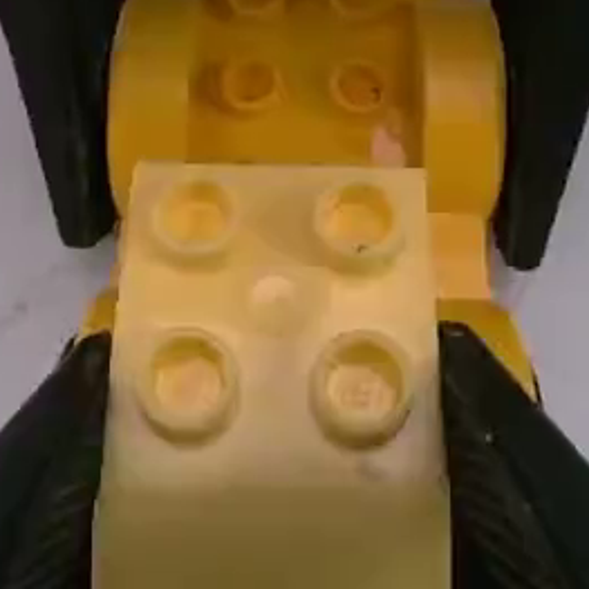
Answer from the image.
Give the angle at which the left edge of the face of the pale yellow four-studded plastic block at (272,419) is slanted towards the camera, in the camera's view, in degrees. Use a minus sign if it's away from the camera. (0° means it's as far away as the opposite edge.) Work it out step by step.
Normal (right, down, forward): [-0.02, -0.26, -0.97]
Result: -2

